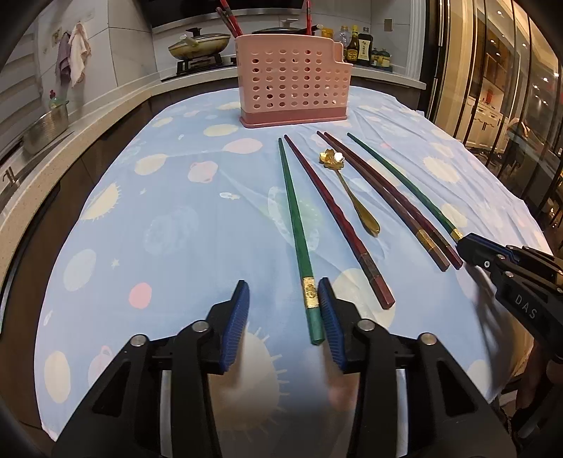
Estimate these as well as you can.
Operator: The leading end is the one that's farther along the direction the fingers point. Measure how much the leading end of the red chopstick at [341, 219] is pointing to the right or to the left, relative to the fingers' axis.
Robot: to the left by 17 degrees
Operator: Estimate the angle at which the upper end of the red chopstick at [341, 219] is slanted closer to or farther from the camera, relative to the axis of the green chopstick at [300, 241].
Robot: closer to the camera by 6 degrees
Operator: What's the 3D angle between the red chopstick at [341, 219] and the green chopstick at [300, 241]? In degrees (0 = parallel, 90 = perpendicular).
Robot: 10 degrees
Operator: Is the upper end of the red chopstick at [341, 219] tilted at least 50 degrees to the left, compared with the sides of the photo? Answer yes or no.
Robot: no
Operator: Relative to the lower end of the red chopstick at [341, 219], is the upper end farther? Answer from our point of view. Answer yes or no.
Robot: yes
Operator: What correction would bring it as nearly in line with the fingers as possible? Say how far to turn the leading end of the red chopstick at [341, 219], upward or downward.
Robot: turn it downward by 32 degrees
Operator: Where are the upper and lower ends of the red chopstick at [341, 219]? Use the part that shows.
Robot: [284, 135] and [390, 308]
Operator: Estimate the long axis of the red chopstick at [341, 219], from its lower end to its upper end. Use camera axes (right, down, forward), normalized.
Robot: (-0.25, -0.71, 0.65)
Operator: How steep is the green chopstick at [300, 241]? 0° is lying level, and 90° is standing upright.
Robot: 1 degree
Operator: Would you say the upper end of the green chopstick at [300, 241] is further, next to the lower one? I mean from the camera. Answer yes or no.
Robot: yes
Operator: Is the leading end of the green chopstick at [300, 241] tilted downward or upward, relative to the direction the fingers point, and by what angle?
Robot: upward by 31 degrees
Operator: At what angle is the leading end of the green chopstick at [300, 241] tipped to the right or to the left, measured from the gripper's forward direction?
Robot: to the left by 6 degrees
